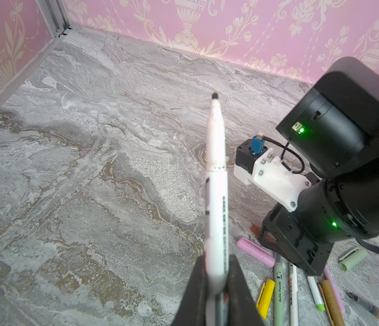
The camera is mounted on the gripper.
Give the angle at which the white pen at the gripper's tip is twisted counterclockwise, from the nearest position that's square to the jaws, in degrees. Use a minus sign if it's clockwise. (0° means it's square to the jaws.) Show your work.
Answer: Ends: upper (215, 93); lower (218, 325)
Axis, lower to upper (right, down, forward): [0.00, -1.00, 0.07]
Fingers: [0.13, -0.46, 0.88]
Result: 1
